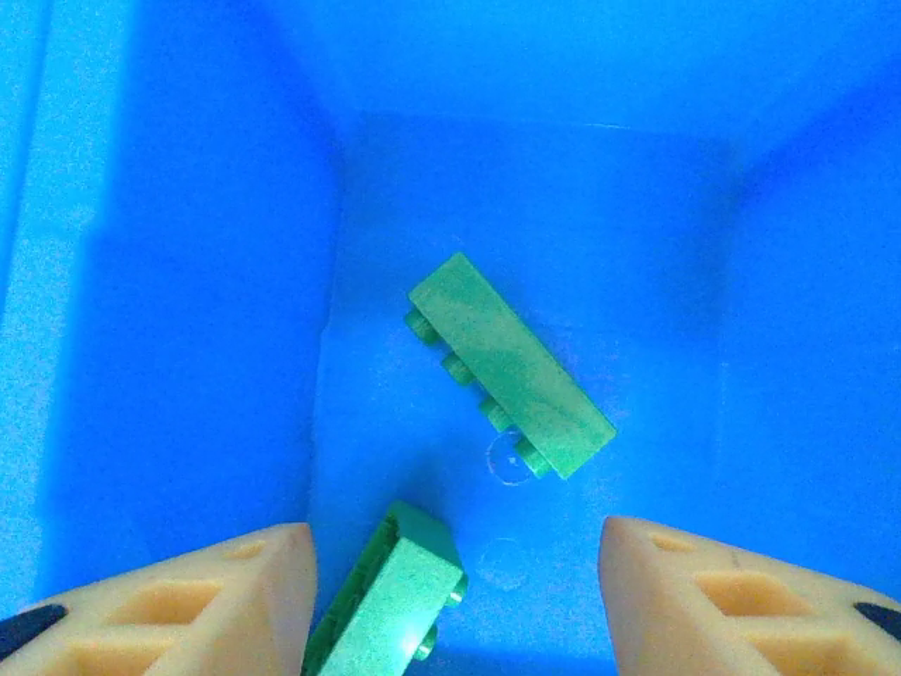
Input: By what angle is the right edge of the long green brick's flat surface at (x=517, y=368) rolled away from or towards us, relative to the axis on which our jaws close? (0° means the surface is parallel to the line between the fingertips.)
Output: Towards us by 3°.
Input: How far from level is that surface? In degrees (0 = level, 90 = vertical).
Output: 2°.
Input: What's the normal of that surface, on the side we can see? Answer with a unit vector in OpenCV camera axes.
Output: x=-0.07, y=-0.08, z=-0.99
